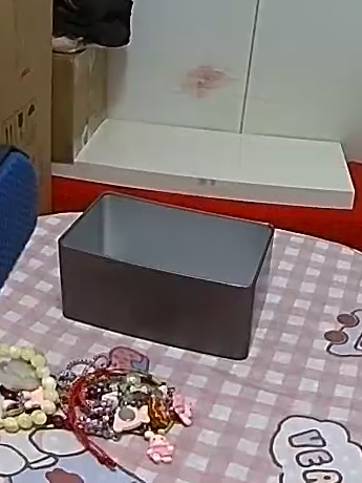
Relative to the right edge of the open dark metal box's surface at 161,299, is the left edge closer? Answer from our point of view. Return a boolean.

False

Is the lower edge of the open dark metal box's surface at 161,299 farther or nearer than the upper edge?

Farther

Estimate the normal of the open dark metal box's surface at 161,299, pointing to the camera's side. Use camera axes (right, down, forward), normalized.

(-0.28, 0.49, -0.83)

